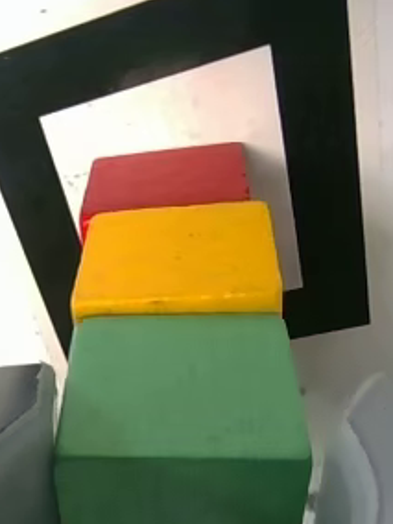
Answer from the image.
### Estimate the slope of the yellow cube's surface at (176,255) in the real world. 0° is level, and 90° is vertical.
89°

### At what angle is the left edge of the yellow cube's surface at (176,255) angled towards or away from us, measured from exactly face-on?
away by 5°

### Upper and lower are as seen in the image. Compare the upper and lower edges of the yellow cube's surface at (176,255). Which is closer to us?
lower

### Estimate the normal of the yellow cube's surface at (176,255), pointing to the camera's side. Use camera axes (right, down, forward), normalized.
x=-0.02, y=-0.88, z=-0.48

